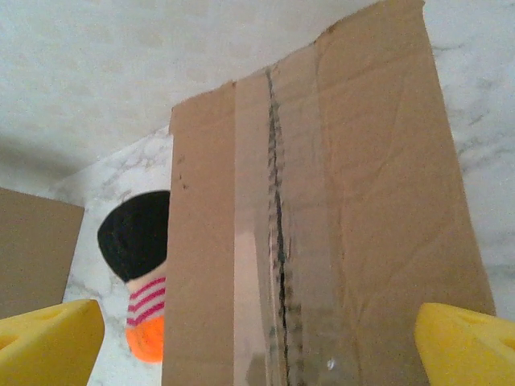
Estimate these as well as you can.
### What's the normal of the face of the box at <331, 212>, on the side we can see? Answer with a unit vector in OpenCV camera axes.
[-0.52, -0.24, -0.82]

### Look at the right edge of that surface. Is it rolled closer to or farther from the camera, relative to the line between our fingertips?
Closer to the camera

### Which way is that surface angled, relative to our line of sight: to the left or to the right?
To the left

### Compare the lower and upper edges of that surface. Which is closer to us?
The lower edge

